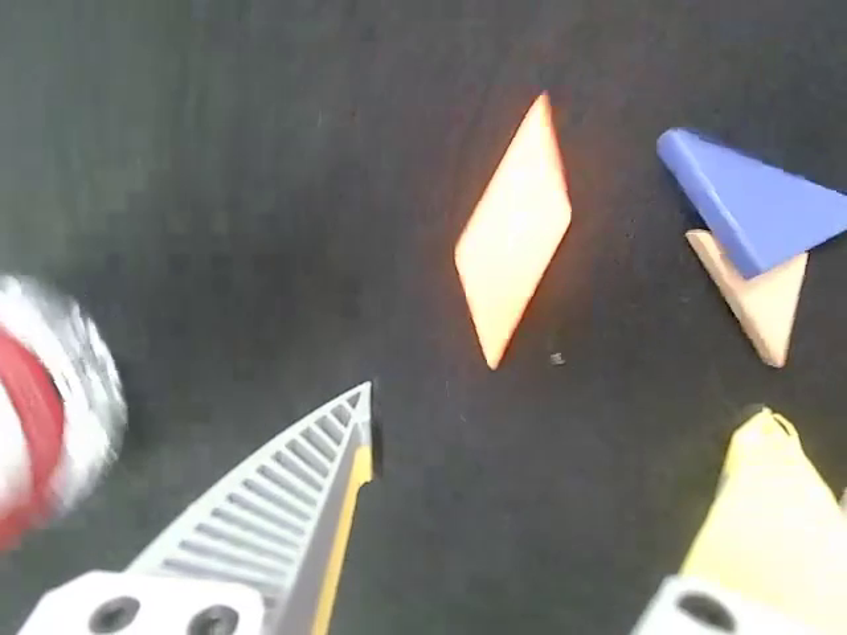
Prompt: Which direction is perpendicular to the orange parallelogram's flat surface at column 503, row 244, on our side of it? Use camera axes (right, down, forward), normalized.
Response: [-0.01, 0.05, -1.00]

